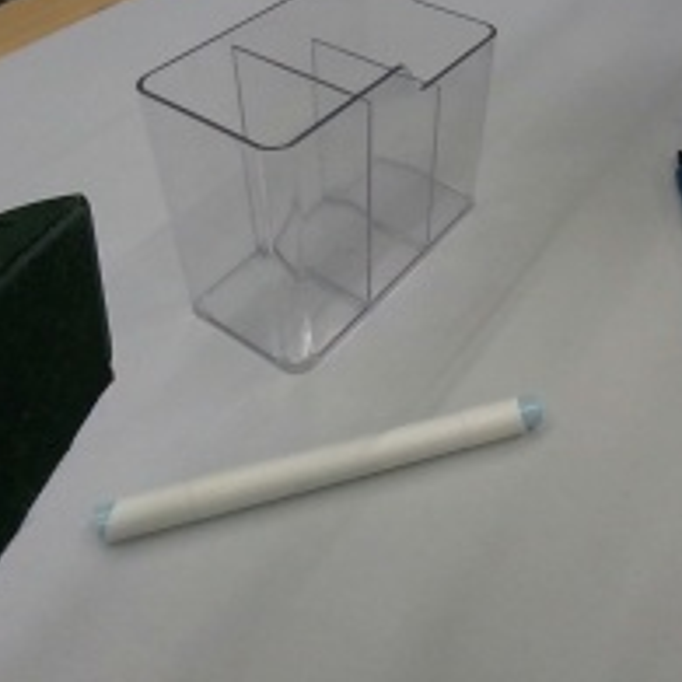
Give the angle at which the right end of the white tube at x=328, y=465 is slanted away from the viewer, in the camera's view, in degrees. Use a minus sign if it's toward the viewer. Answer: 5
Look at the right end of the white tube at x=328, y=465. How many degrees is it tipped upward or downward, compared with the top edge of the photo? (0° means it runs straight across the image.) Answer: 15° up
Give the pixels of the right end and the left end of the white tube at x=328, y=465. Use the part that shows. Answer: x=543, y=409 and x=96, y=526
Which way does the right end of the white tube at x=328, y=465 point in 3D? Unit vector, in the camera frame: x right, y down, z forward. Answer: x=0.97, y=-0.22, z=0.12
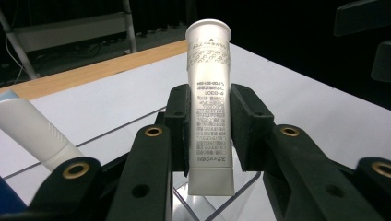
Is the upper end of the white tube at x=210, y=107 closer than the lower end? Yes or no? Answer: no
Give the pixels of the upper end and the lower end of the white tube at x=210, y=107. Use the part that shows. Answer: x=209, y=19 and x=210, y=195
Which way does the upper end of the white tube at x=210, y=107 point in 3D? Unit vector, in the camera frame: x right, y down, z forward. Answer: x=0.00, y=-0.99, z=0.12
